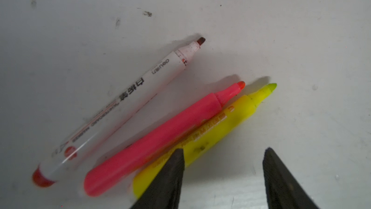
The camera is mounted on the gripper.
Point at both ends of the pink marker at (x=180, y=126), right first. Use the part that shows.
(x=244, y=82) and (x=84, y=191)
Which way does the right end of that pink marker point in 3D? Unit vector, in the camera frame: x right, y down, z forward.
(0.86, -0.51, -0.09)
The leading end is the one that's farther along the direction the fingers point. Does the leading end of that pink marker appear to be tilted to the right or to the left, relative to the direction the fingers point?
right
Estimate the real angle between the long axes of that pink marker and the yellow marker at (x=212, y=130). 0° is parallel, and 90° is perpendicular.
1 degree
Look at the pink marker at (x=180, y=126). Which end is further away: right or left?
left
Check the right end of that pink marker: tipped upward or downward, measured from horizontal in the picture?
up
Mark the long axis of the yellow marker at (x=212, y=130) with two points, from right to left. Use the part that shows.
(x=277, y=85) and (x=129, y=188)
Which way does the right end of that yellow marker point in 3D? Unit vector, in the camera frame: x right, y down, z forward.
(0.86, -0.50, -0.10)
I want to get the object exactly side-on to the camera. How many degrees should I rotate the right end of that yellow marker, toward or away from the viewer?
turn it 2 degrees away from the viewer
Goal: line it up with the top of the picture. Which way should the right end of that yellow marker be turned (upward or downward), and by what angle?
turn it 35 degrees down
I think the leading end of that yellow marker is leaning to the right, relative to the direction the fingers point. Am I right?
yes
